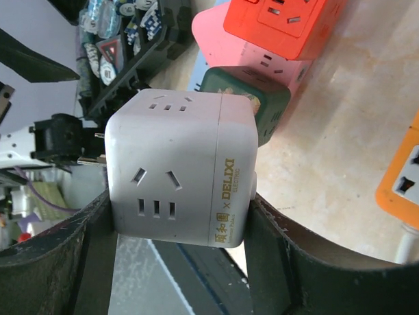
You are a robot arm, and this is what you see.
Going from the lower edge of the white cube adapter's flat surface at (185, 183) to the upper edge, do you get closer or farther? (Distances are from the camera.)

closer

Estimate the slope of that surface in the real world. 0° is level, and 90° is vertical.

50°

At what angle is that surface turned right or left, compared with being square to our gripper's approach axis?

7° left

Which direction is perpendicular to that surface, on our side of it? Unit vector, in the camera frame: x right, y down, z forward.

[-0.04, 0.42, -0.91]

